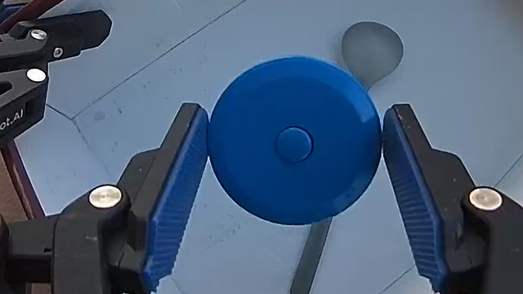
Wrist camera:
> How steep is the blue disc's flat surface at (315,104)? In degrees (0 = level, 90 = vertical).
24°
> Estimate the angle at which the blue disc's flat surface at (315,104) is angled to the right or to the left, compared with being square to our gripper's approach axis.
4° left
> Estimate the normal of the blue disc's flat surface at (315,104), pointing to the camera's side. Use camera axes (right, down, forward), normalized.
x=-0.13, y=0.19, z=-0.97
